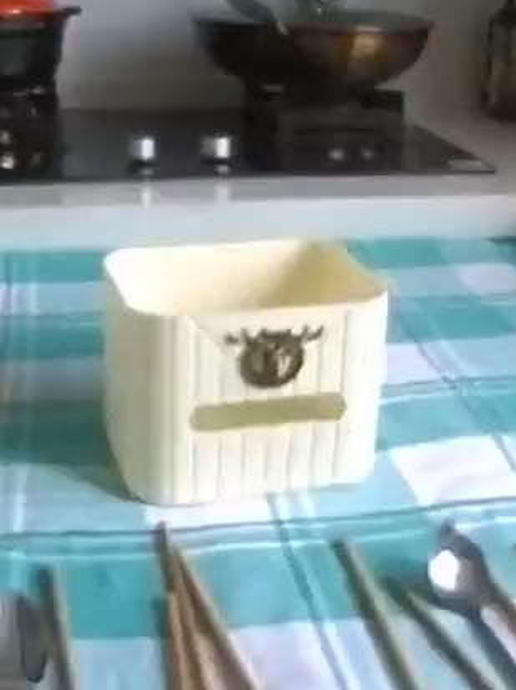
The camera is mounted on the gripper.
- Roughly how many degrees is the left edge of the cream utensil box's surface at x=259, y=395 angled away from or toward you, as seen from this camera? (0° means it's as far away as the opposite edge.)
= 19° toward me
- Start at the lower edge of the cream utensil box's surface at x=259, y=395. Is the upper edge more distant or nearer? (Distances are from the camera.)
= nearer
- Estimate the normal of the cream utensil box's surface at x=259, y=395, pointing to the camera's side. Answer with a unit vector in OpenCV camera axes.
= x=0.29, y=0.39, z=-0.87
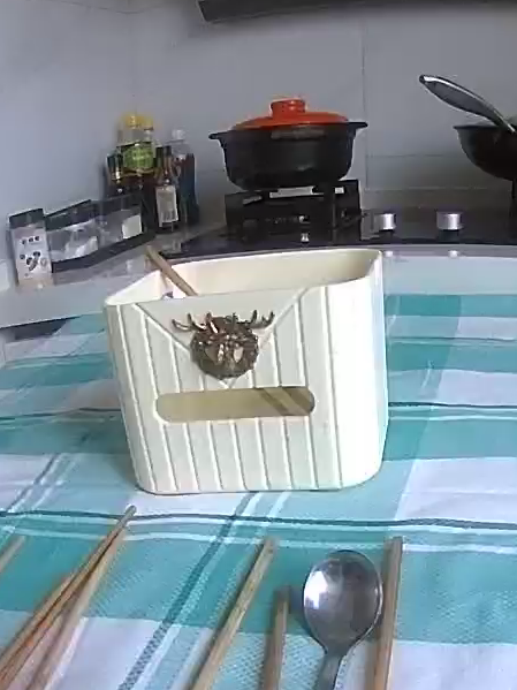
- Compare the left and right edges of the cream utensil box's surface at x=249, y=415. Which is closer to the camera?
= the right edge
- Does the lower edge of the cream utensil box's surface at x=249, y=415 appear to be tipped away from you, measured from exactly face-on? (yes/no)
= yes
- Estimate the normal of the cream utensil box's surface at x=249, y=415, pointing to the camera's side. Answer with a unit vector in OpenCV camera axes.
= x=-0.22, y=0.30, z=-0.93
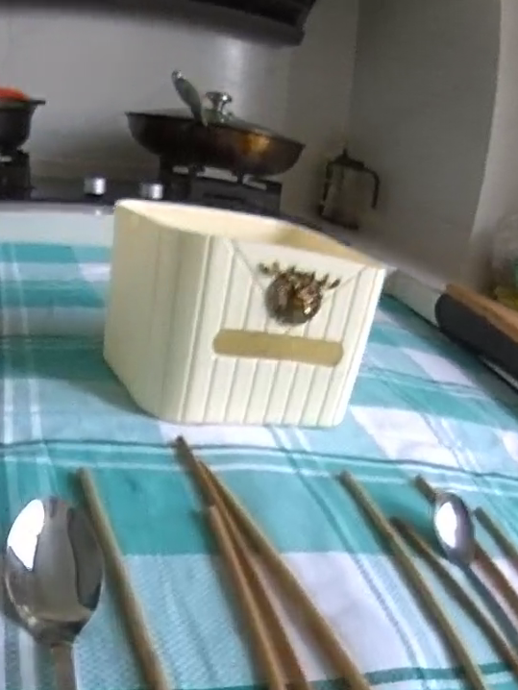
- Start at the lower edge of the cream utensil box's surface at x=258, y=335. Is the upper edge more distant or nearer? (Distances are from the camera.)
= nearer
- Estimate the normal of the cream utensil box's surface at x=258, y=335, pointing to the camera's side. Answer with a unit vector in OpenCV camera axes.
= x=0.44, y=0.39, z=-0.80
